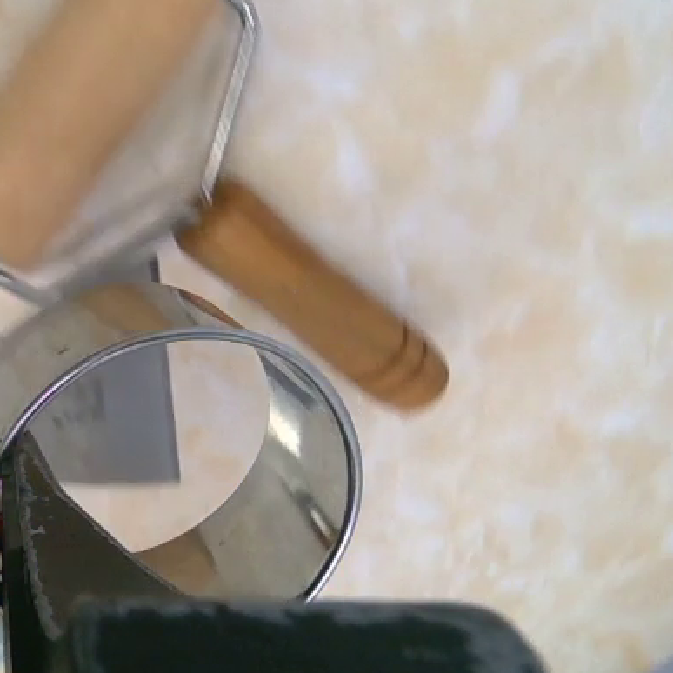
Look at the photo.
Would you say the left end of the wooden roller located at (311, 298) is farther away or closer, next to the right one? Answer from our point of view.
Closer

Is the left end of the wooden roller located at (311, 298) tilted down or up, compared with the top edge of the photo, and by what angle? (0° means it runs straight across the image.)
Up by 39 degrees

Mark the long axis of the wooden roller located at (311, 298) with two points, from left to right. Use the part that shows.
(198, 206) and (434, 400)

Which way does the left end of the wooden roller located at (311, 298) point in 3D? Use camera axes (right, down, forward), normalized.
(-0.59, -0.51, -0.62)

